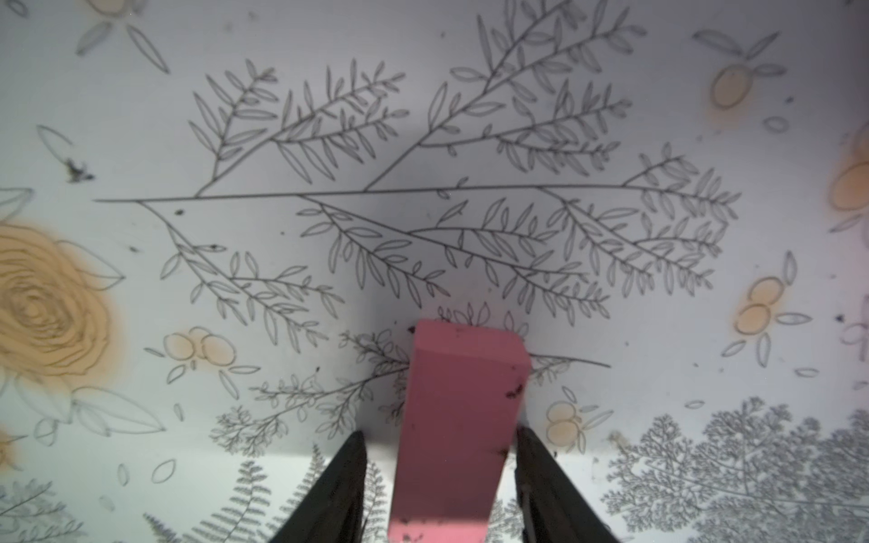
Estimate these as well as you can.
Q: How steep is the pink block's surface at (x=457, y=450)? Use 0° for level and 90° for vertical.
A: 0 degrees.
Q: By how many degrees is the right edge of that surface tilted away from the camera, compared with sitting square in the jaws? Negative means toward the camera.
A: 2
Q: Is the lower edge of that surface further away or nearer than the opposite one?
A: Further away.
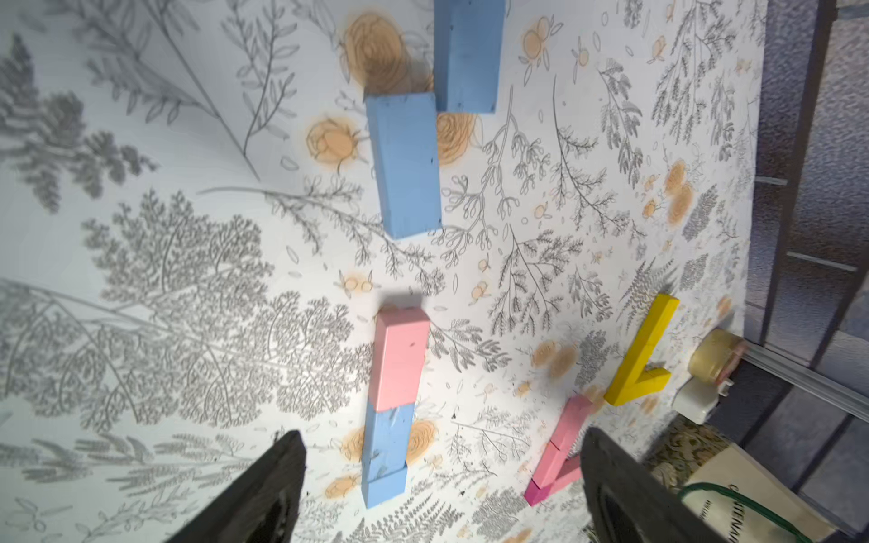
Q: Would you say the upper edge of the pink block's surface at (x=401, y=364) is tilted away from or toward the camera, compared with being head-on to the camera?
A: Toward the camera.
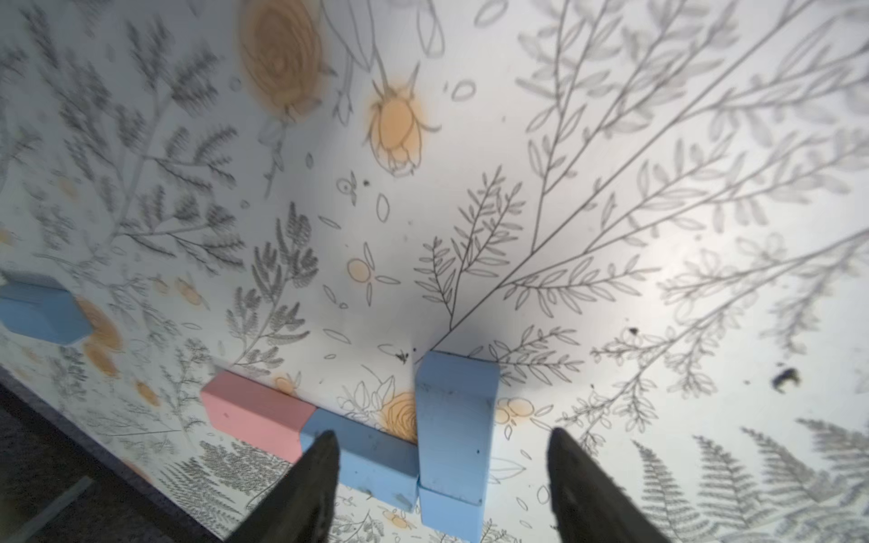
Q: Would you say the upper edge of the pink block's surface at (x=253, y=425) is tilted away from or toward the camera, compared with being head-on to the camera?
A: Toward the camera.
